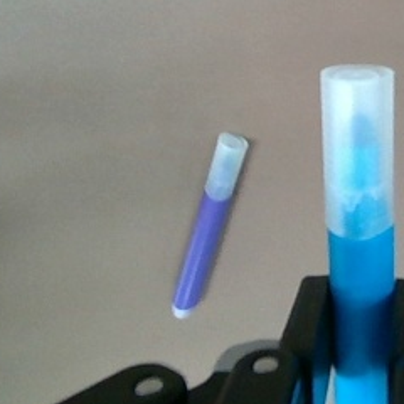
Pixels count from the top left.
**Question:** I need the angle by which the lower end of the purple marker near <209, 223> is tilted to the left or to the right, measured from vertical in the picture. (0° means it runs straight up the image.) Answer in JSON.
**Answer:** {"direction": "left", "degrees": 15}

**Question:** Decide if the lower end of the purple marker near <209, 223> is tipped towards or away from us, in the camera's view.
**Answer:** Away.

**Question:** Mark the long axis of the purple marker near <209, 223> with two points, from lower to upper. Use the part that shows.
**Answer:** <184, 318> and <234, 134>

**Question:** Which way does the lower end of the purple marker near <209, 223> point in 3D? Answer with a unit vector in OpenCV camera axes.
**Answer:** x=-0.17, y=0.74, z=0.65

